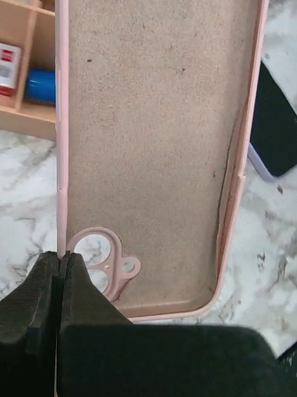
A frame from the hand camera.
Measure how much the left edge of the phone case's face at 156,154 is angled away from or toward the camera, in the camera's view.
Toward the camera by 20°.

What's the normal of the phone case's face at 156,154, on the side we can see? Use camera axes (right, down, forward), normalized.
x=0.31, y=0.24, z=-0.92

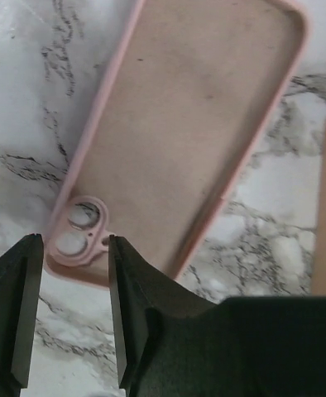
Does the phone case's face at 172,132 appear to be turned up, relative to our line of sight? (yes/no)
No.

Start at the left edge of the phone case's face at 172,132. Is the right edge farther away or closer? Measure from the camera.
Farther away.

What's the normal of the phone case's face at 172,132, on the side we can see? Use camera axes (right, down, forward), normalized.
x=0.30, y=0.38, z=-0.88

